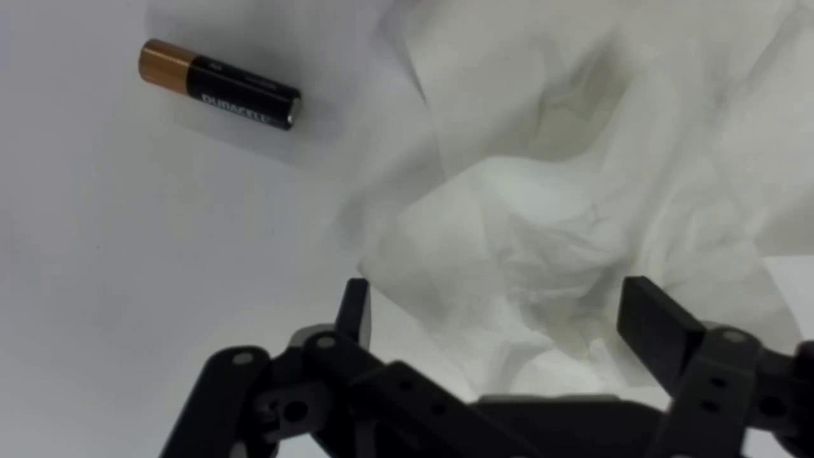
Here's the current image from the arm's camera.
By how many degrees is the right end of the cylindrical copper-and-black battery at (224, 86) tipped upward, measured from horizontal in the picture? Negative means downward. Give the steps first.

Ends: right (297, 114); left (140, 55)
Result: -21

